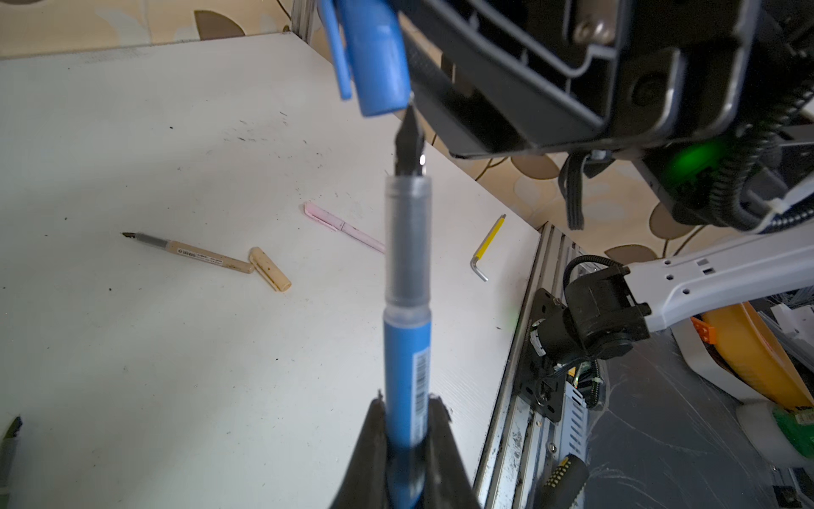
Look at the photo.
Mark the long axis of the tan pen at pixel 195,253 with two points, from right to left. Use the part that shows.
254,270 and 122,232
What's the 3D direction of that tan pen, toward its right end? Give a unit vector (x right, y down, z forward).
(0.92, 0.29, 0.26)
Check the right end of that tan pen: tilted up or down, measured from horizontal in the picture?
Down.
